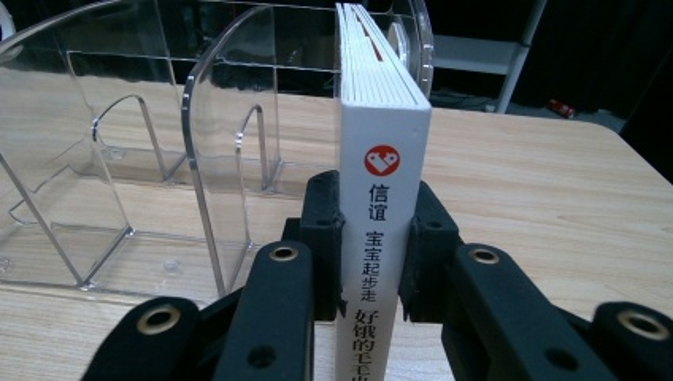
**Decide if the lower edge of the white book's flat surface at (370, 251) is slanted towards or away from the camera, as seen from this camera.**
away from the camera

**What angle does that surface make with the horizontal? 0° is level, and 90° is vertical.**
79 deg

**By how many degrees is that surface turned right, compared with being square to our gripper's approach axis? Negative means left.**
0

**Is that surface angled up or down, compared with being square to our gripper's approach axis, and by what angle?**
10 deg down

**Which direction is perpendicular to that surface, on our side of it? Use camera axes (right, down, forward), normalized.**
x=0.00, y=0.47, z=-0.88

